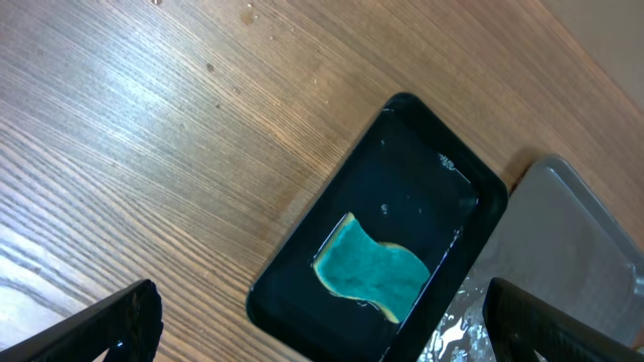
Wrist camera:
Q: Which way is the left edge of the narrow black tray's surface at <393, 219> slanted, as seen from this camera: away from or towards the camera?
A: towards the camera
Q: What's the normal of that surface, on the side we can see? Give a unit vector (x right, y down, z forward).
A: [0.28, -0.03, -0.96]
